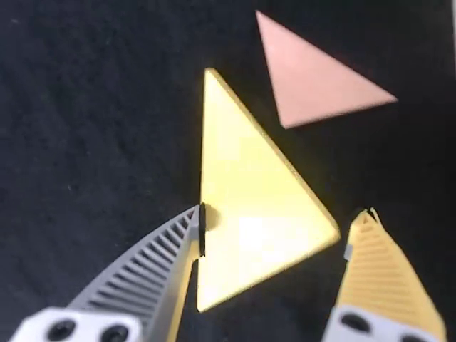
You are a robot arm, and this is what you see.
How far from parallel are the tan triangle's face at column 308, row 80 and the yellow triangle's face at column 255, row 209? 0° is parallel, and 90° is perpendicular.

7°

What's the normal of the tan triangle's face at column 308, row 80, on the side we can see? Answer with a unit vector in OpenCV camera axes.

[-0.03, 0.33, -0.94]

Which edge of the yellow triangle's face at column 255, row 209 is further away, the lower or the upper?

Lower

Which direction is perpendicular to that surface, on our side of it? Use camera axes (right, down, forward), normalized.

[-0.16, 0.33, -0.93]

